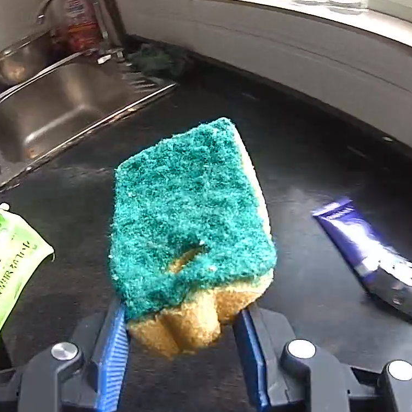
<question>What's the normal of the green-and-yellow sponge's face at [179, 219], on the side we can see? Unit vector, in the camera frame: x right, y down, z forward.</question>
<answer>x=-0.33, y=-0.61, z=-0.72</answer>
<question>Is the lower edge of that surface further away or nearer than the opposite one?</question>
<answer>nearer</answer>
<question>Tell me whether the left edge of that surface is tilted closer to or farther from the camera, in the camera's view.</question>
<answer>farther from the camera</answer>
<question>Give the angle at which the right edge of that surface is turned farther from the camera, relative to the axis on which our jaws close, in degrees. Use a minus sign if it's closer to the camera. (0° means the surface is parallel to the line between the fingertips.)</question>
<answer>-22</answer>
